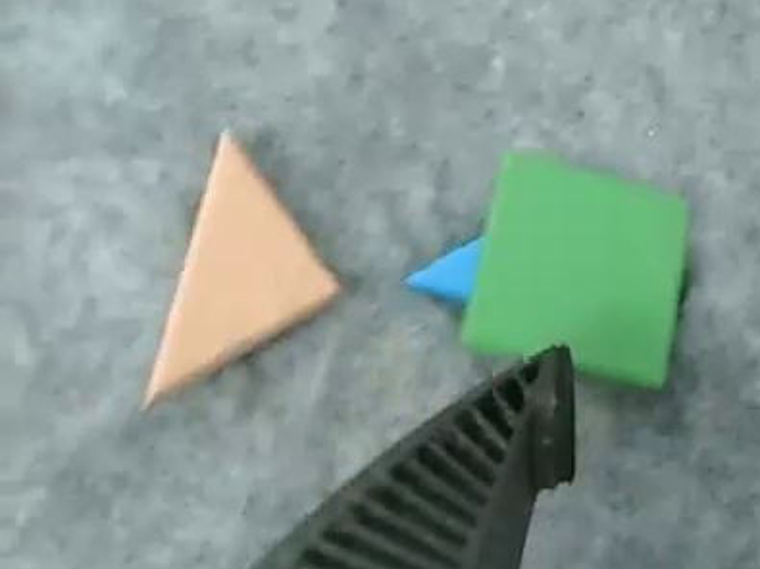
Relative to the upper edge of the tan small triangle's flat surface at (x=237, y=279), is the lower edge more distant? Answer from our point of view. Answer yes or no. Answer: No.
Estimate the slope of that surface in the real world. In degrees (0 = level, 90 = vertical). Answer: 7 degrees.
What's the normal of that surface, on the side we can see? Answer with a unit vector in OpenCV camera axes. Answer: (0.05, -0.19, -0.98)
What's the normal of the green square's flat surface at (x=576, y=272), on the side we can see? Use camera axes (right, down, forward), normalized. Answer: (-0.04, -0.13, -0.99)
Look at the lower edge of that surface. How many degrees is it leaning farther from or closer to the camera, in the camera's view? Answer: 9 degrees closer to the camera.
